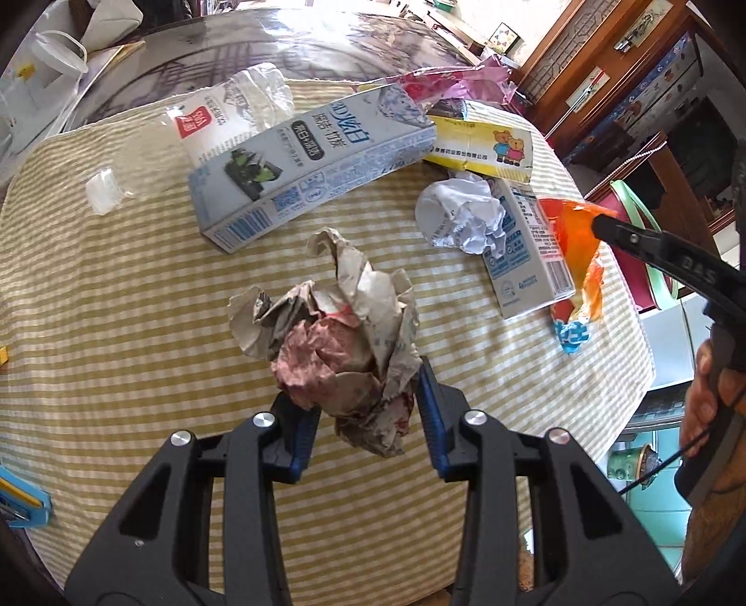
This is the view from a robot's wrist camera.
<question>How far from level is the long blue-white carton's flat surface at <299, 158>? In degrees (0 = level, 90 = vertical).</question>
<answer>16°.</answer>
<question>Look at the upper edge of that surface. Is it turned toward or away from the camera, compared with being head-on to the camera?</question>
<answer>Away.</answer>
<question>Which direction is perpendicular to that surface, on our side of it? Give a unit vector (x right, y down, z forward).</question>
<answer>[0.05, -0.16, -0.99]</answer>
